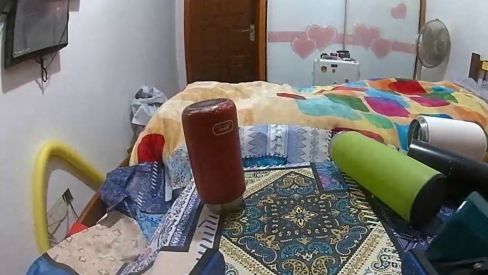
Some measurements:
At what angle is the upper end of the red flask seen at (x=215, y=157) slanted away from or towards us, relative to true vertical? Towards us by 1 degree.
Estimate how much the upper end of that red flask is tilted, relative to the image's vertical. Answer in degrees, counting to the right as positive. -9
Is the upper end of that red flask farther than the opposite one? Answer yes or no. No.
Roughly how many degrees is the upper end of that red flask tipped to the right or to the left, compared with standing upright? To the right by 2 degrees.
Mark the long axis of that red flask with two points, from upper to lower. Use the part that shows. (x=207, y=99) and (x=226, y=214)
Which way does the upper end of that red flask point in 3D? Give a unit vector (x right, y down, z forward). (-0.10, -0.94, -0.32)
